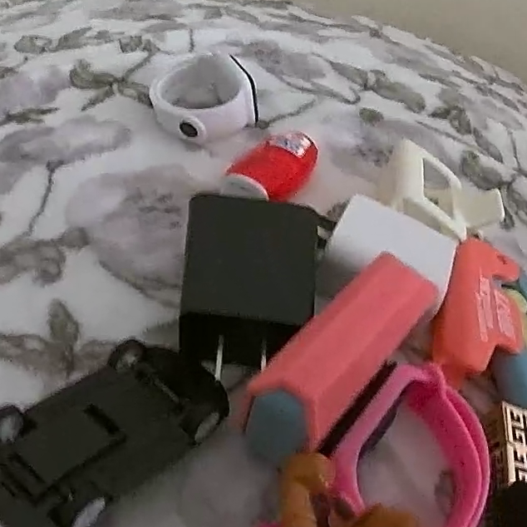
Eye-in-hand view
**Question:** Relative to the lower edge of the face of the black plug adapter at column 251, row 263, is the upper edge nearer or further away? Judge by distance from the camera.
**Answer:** further away

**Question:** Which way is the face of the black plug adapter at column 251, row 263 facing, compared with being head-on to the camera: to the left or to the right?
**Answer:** right

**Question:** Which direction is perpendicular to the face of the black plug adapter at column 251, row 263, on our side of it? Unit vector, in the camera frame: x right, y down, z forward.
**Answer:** [0.14, -0.63, -0.77]

